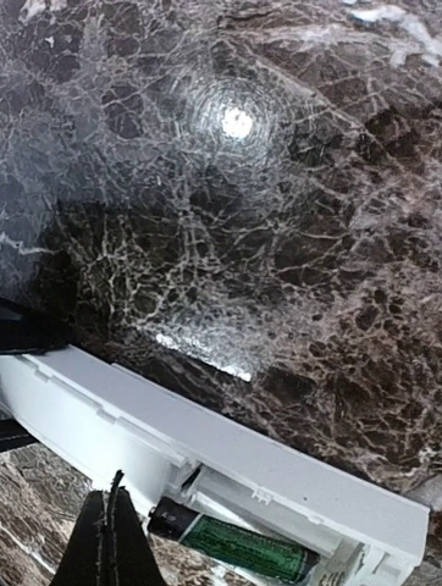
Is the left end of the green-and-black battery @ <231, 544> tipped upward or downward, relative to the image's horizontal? Up
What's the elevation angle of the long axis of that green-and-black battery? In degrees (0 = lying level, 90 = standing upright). 14 deg
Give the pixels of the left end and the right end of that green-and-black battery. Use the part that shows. <150, 513> and <315, 570>
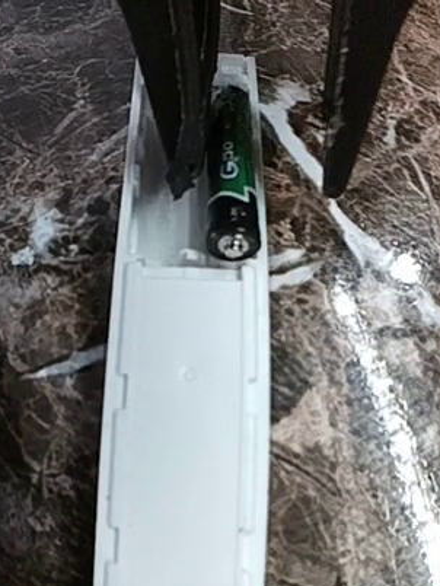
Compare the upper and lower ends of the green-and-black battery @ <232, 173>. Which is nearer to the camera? Lower
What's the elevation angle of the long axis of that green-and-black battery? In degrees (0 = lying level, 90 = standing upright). 5 deg
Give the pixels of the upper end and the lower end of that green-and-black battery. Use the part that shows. <229, 86> and <233, 260>
